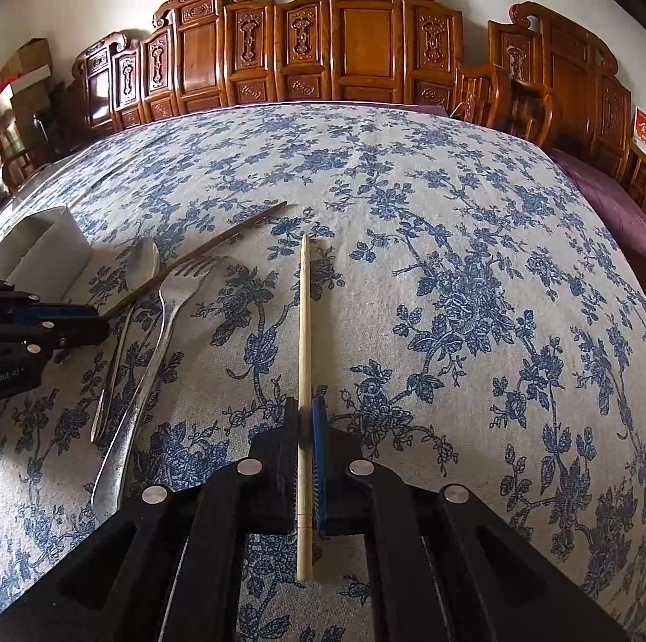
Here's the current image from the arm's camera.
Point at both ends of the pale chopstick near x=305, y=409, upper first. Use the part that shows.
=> x=304, y=234 and x=305, y=581
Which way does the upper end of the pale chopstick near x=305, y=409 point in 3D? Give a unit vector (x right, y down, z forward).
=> [-0.04, -0.80, 0.59]
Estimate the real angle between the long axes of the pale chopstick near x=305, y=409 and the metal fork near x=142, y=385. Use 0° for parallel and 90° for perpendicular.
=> 9 degrees.
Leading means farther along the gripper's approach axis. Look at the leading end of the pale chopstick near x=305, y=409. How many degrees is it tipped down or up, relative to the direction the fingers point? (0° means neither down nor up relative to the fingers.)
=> Up by 41 degrees.
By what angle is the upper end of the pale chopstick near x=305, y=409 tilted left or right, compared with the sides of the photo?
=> 0 degrees.
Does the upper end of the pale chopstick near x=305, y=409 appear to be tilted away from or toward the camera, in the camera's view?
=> Away.
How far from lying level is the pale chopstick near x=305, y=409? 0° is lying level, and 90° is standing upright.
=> 1 degree.
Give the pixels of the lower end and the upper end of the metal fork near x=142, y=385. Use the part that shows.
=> x=105, y=525 and x=200, y=251
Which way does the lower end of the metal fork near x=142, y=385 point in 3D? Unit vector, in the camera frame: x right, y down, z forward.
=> [-0.12, 0.82, -0.56]
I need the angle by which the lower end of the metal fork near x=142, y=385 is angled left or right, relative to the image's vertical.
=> Left by 19 degrees.
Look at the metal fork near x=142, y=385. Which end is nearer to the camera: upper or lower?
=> Lower.
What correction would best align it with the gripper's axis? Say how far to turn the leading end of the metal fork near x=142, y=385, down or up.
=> Turn it down by 44 degrees.
